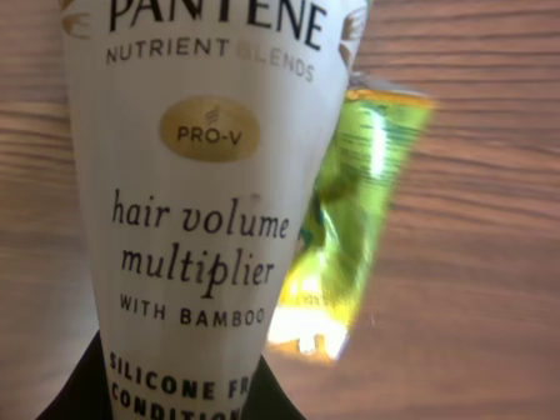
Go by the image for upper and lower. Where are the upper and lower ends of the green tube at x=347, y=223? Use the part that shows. x=391, y=79 and x=303, y=362
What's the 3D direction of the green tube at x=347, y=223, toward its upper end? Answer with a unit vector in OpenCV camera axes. (0.21, -0.91, -0.37)
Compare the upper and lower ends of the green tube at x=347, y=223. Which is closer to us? The upper end.
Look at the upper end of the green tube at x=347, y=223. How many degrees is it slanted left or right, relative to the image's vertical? 17° right.
